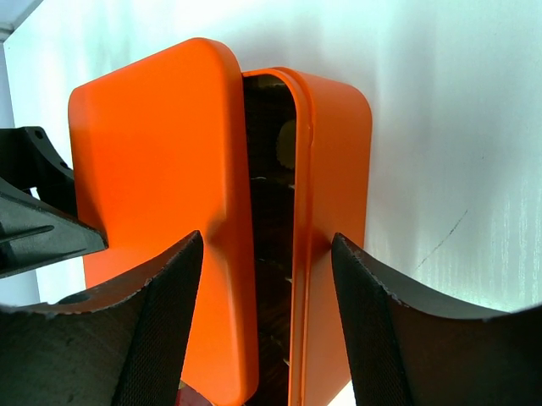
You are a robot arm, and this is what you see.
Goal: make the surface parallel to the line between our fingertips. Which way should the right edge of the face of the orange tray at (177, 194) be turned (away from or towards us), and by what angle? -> turn it 41 deg away from us
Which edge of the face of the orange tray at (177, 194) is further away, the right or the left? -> left
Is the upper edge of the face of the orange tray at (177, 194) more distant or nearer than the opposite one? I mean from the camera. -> nearer
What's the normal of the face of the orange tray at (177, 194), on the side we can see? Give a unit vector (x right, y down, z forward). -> [-0.66, 0.15, -0.74]
